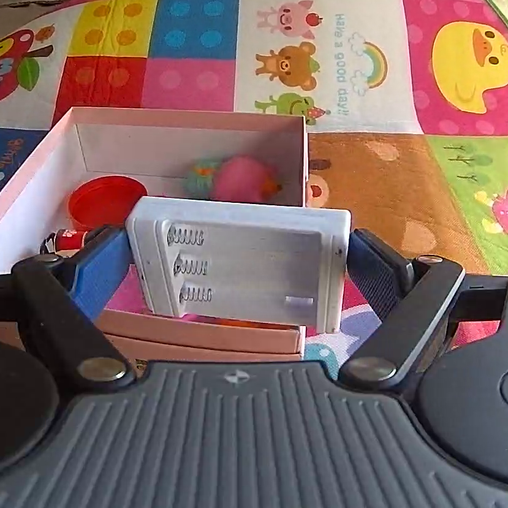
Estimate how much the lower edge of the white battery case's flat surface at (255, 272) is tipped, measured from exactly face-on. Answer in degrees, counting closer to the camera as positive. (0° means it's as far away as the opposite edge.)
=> -29
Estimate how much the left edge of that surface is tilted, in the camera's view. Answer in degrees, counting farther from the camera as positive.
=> 8
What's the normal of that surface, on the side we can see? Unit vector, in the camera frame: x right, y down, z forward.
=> x=-0.12, y=0.45, z=-0.88
